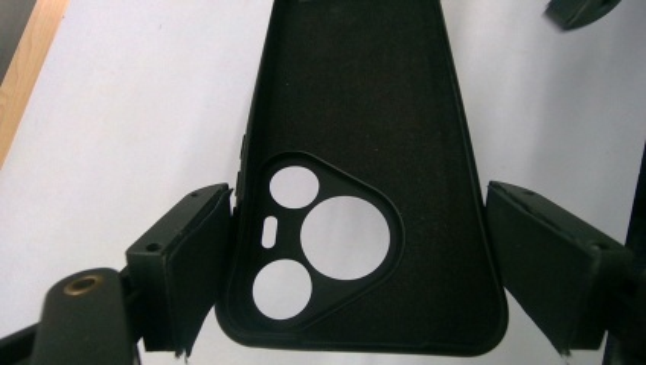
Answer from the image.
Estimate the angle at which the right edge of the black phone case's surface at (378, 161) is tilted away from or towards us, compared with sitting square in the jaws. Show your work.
Normal (right, down, forward): x=-0.10, y=-0.47, z=-0.88
Line between the fingertips: x=1.00, y=0.01, z=0.00
Result: 6 deg towards us.
